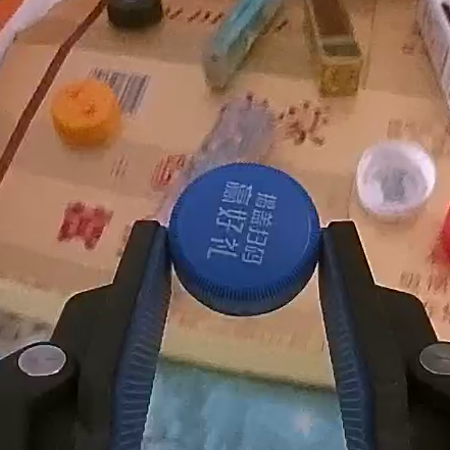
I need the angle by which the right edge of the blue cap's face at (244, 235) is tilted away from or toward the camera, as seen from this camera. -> Toward by 2 deg.
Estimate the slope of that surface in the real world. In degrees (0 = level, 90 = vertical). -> 9 deg.
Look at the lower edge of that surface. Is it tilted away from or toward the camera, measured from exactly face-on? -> Toward.
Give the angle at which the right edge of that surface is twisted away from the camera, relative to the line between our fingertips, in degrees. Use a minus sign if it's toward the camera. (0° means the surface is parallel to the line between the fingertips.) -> -1
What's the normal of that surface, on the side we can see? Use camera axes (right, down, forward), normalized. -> x=-0.05, y=-0.41, z=-0.91
